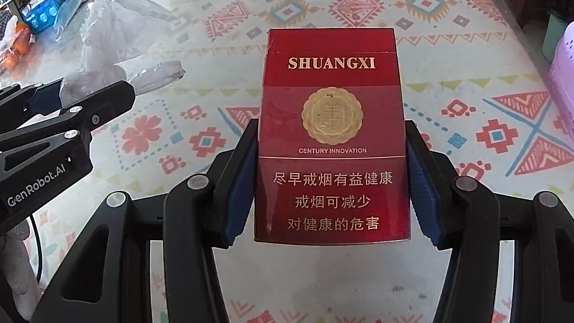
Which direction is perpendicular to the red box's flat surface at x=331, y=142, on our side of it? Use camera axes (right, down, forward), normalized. x=-0.15, y=-0.11, z=-0.98
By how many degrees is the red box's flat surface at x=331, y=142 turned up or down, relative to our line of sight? 10 degrees up
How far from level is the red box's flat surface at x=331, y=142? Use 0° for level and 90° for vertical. 24 degrees
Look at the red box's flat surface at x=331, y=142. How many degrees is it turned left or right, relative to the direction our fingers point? 1 degree left
